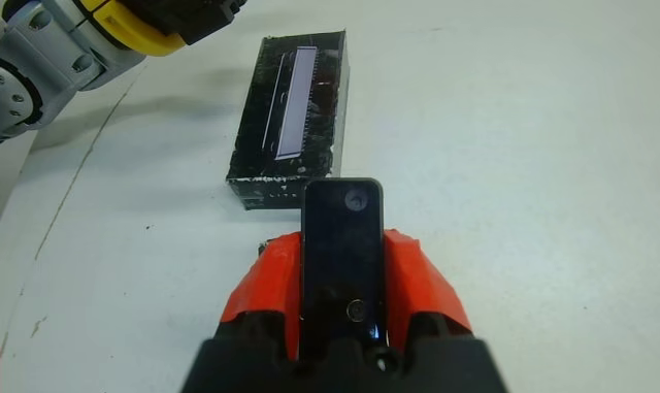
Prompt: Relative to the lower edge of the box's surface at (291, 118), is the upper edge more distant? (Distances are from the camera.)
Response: Yes.

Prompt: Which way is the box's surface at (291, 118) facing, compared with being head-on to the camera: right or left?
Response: Left.

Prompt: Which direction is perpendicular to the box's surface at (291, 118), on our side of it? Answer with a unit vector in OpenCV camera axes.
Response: (-0.16, -0.58, -0.80)

